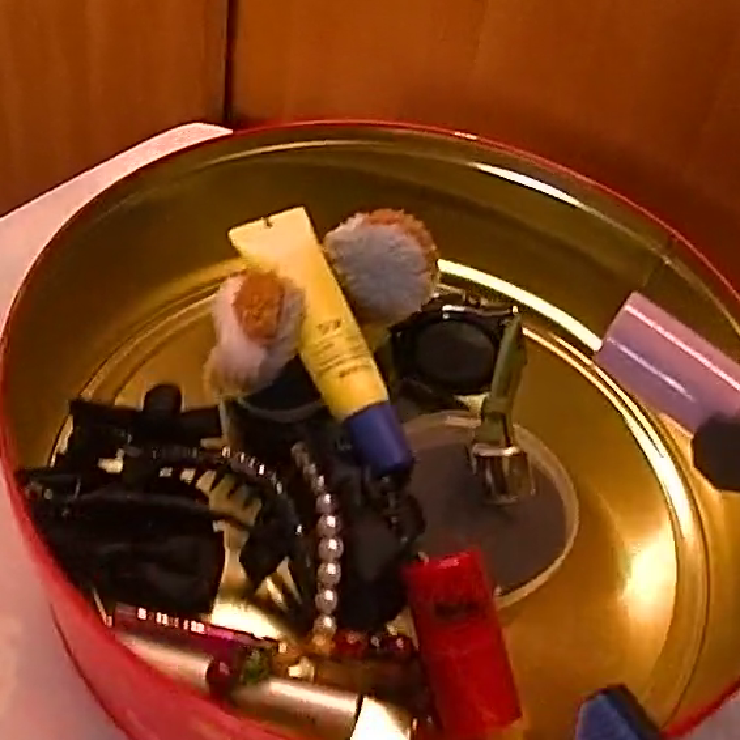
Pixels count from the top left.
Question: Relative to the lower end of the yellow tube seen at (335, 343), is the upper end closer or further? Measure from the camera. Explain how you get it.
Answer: Ends: upper (275, 208); lower (391, 479)
Axis, lower to upper (right, down, forward): [-0.37, -0.87, 0.31]
Result: further

